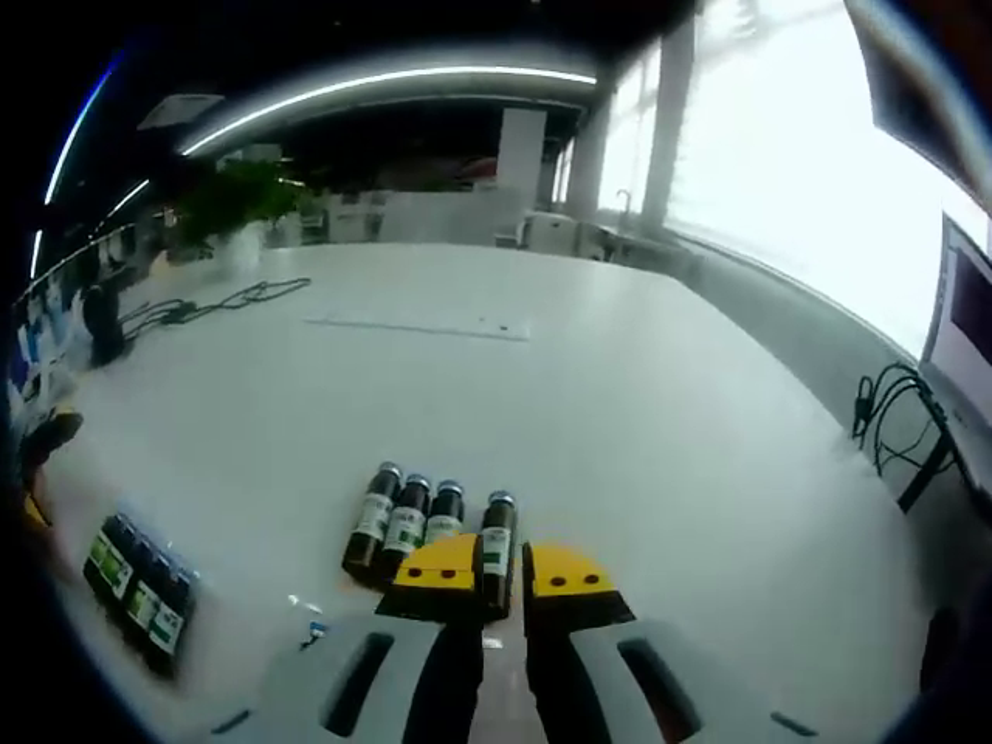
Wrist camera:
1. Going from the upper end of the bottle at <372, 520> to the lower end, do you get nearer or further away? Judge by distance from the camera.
nearer
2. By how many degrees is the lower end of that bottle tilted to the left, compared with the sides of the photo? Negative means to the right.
20
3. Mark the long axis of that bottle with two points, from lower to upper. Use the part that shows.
<352, 577> and <394, 463>
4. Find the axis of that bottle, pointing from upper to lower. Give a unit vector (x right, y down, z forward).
x=-0.08, y=0.51, z=-0.86
